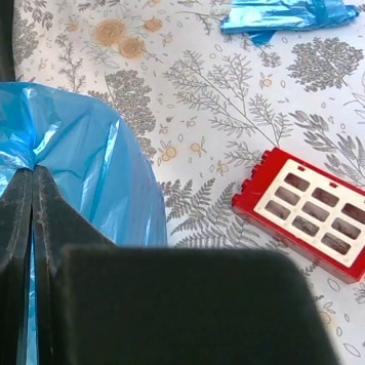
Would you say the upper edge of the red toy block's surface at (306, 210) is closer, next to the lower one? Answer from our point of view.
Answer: Nope
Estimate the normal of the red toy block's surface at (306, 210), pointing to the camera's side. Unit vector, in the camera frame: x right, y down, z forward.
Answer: x=-0.10, y=-0.28, z=-0.96
